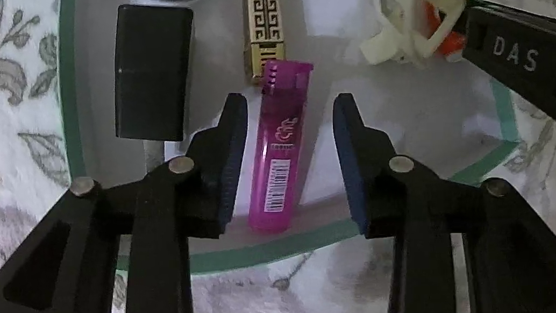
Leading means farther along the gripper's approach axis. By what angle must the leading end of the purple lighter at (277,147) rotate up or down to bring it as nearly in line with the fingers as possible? Turn it down by 75°
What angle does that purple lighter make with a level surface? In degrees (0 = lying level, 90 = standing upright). 21°
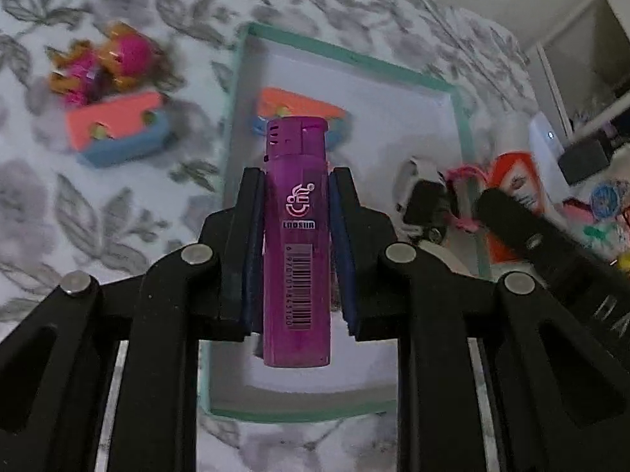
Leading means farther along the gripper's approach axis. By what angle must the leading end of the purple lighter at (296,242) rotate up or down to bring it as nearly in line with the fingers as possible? Turn it down by 49°
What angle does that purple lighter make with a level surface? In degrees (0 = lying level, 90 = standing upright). 10°
